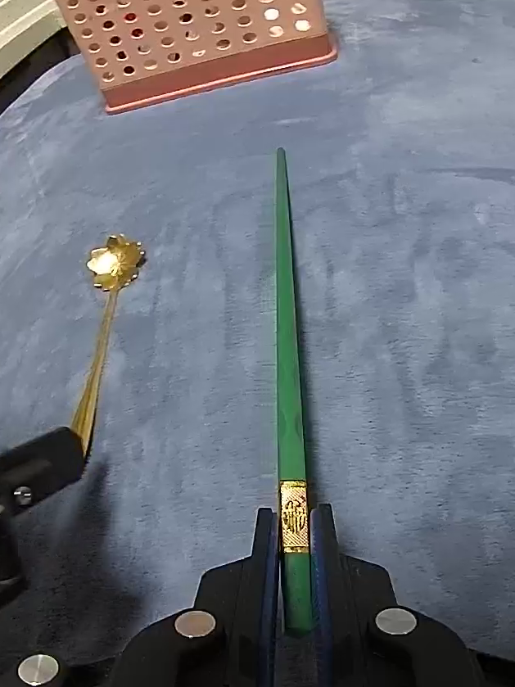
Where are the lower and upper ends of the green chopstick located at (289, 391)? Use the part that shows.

(300, 635) and (280, 148)

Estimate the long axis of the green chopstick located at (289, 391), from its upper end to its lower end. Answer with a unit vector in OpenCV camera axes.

[-0.01, 0.69, -0.72]

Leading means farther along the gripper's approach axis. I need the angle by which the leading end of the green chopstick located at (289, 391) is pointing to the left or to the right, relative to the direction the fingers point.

3 degrees to the left

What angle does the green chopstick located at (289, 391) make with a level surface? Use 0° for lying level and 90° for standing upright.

10 degrees

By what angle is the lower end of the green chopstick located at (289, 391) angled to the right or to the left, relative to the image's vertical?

2 degrees to the right

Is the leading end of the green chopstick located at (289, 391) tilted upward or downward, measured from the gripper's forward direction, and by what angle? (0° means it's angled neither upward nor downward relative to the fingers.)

35 degrees upward

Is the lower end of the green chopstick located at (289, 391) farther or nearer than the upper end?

nearer

